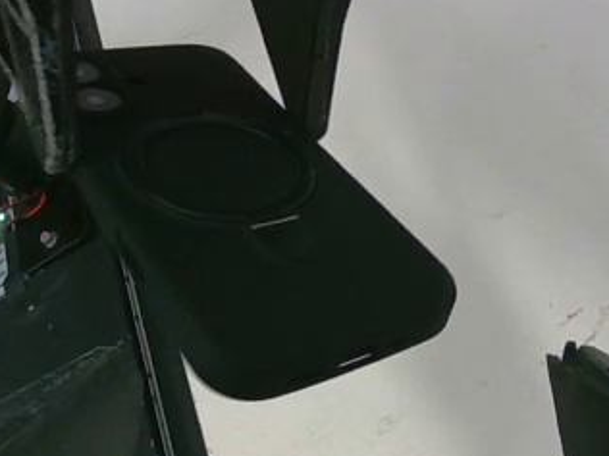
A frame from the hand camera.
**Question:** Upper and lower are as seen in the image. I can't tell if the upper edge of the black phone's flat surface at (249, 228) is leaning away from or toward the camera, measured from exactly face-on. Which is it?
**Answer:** away

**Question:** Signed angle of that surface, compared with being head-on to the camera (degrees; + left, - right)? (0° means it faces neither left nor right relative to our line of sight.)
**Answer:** -7

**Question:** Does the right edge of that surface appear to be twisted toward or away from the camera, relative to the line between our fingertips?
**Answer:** away

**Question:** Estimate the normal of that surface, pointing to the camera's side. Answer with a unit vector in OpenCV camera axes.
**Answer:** [0.13, -0.75, -0.65]

